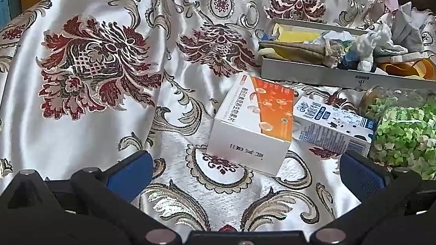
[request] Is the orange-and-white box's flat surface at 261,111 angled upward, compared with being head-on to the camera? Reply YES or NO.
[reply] YES
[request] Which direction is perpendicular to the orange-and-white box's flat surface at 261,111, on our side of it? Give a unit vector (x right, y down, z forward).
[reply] x=0.20, y=-0.80, z=-0.56
